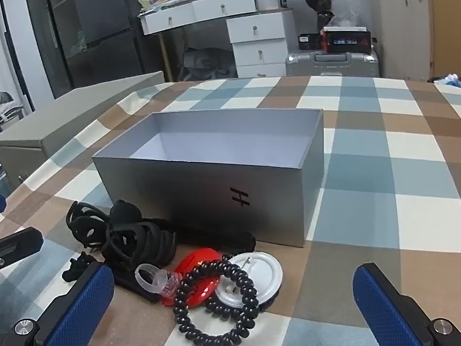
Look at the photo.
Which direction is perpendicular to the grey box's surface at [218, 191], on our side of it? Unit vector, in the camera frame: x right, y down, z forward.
x=-0.35, y=0.52, z=-0.78

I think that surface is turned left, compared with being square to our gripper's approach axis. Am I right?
Yes

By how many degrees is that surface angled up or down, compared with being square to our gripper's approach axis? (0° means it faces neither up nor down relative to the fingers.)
20 degrees down

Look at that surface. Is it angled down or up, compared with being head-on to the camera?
Down

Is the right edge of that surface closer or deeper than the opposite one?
Closer

